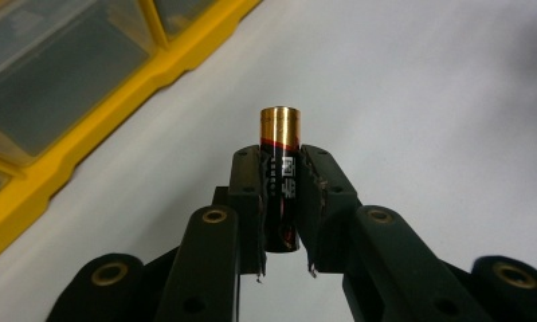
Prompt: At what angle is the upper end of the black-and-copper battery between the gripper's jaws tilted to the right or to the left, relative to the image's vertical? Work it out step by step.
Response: Ends: upper x=280, y=106; lower x=281, y=251
Result: 0 degrees

